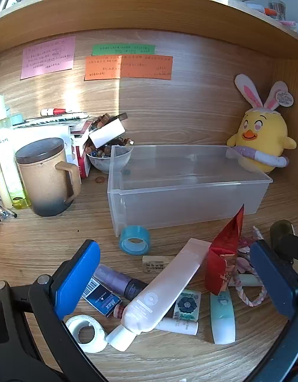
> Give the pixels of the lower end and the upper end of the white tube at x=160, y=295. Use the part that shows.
x=111, y=345 and x=205, y=239
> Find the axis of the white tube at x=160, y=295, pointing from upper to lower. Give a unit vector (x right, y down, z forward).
(-0.68, 0.58, -0.45)
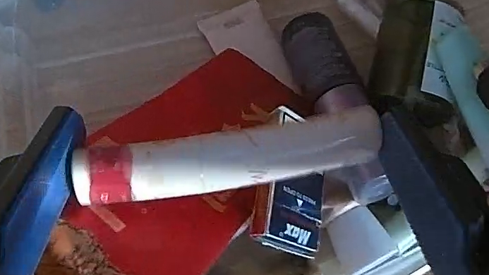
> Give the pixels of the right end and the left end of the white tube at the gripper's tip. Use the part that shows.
x=380, y=127 and x=71, y=181
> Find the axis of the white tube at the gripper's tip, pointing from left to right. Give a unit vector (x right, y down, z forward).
(0.96, -0.17, 0.23)
